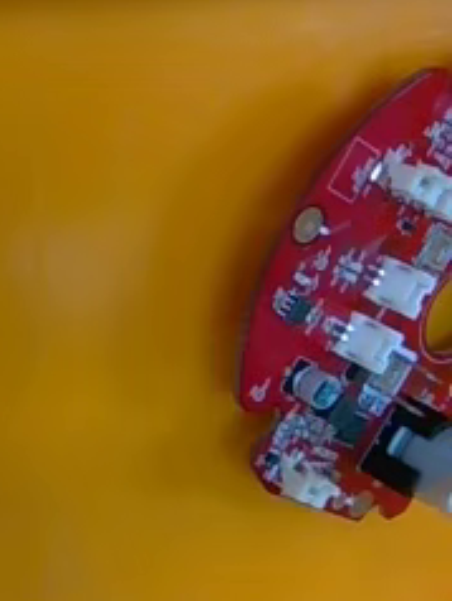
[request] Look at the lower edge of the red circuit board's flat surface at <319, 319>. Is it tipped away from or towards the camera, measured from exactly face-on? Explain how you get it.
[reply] Normal (right, down, forward): x=0.66, y=0.37, z=-0.65
Result: Away
